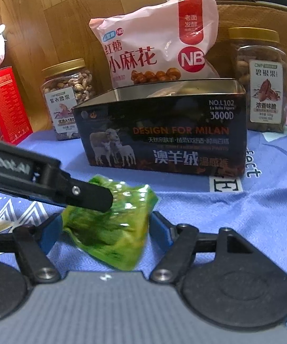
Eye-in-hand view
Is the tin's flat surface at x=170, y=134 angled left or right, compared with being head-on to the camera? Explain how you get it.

Normal (right, down, forward): [-0.37, 0.54, -0.76]
Result: left

